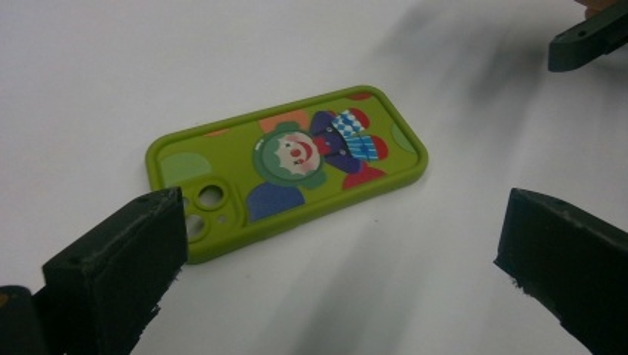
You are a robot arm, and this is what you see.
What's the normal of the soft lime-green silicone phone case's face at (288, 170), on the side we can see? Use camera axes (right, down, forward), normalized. x=0.08, y=-0.54, z=-0.84
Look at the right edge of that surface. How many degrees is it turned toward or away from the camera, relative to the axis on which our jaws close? Away by 4°
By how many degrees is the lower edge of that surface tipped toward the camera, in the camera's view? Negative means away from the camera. 34
